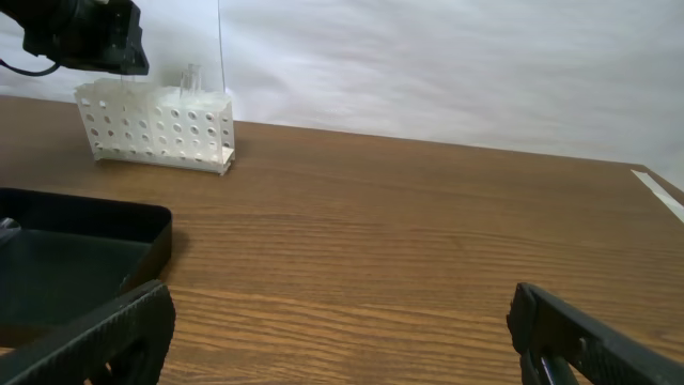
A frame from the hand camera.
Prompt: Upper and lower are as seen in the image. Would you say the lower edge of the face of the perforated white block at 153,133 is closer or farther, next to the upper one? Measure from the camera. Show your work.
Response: Normal (right, down, forward): x=-0.05, y=0.52, z=-0.85
Result: farther

